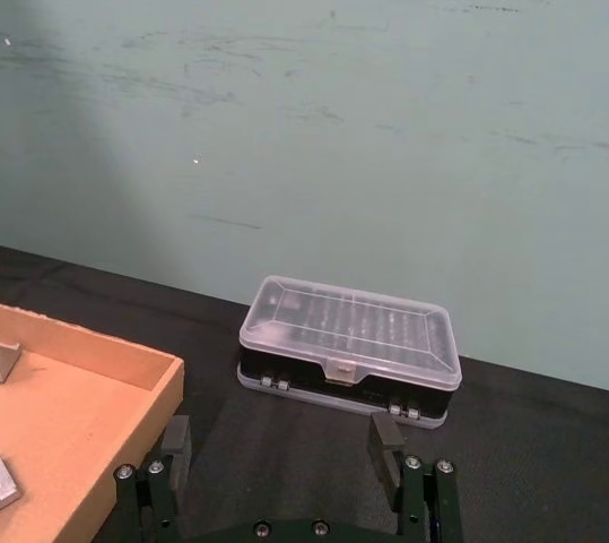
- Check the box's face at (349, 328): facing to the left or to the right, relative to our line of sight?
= Right
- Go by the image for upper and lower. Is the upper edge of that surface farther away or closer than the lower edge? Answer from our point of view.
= Farther away
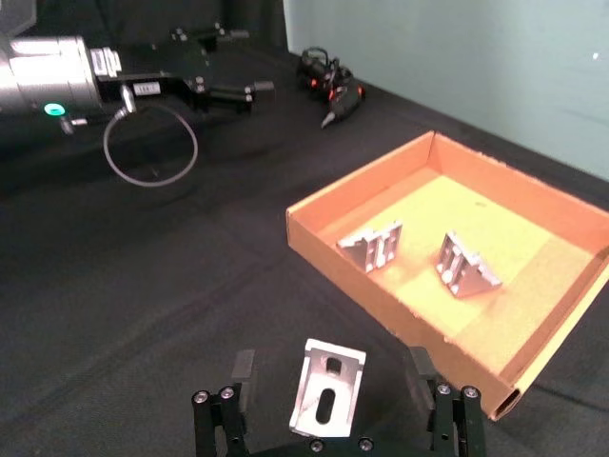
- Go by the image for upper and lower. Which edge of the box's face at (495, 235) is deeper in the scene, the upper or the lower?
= Upper
